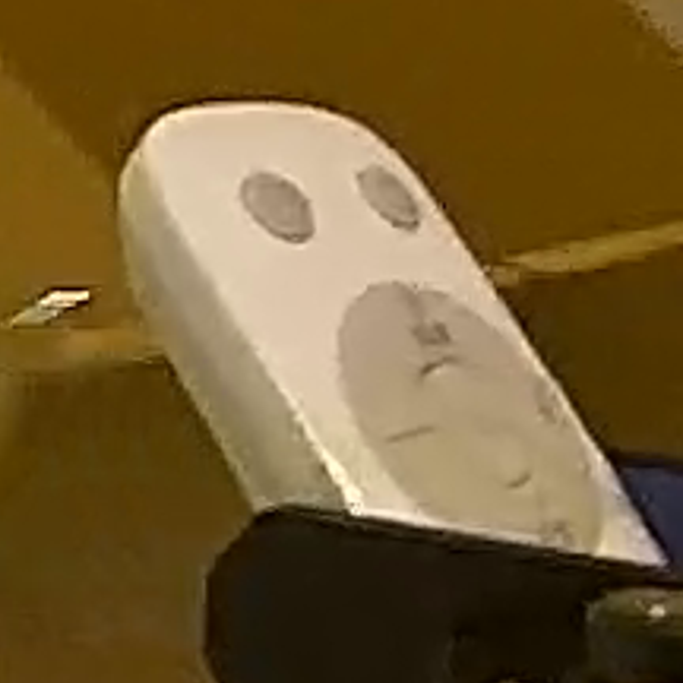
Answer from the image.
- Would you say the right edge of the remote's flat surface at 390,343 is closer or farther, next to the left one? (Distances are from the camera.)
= Farther.
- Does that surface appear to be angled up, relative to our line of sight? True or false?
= True.
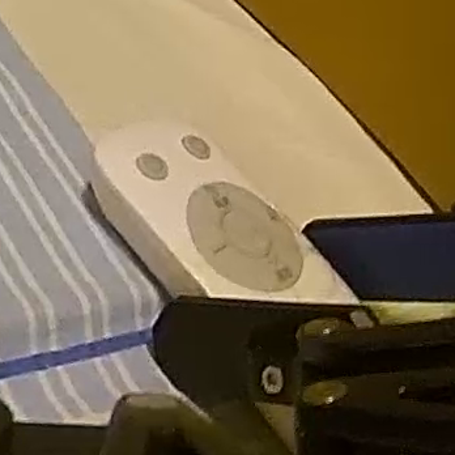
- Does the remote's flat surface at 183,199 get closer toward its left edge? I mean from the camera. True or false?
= True.
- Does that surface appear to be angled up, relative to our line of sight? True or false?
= True.
